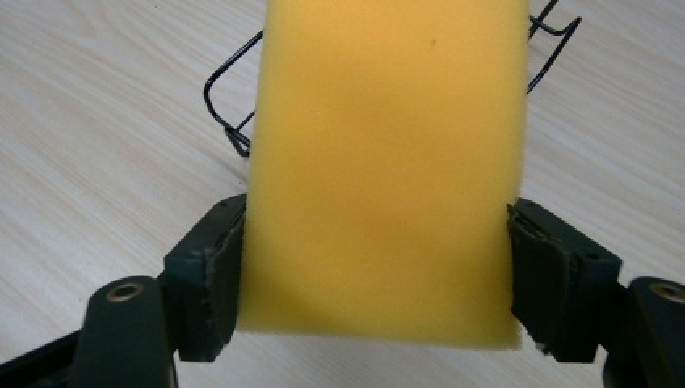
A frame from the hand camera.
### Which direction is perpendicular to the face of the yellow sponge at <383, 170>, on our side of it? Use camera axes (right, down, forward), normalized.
[0.01, -0.05, -1.00]

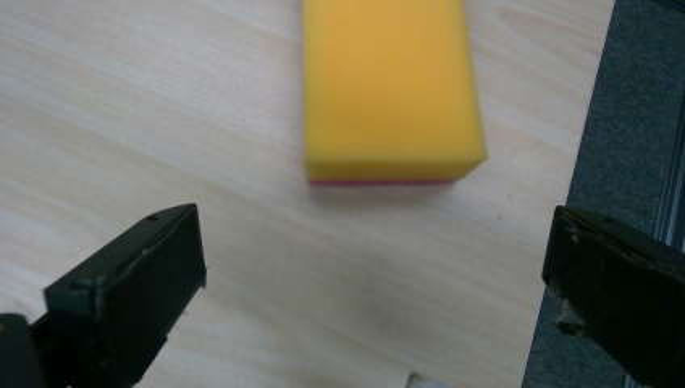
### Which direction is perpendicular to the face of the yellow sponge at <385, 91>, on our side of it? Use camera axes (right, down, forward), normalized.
[0.05, -0.25, -0.97]

